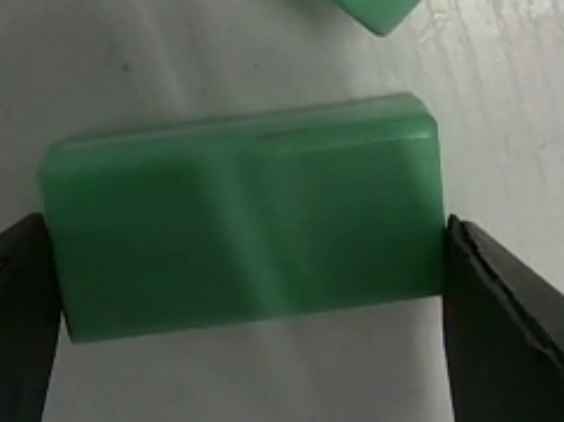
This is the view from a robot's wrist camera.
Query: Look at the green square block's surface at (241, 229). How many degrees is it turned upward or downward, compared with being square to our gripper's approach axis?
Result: 34° up.
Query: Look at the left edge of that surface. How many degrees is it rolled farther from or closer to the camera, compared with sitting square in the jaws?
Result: 4° closer.
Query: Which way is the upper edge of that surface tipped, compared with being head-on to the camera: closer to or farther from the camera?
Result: Closer.
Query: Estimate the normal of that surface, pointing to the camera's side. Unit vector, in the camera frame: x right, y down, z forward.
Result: [0.05, 0.36, -0.93]
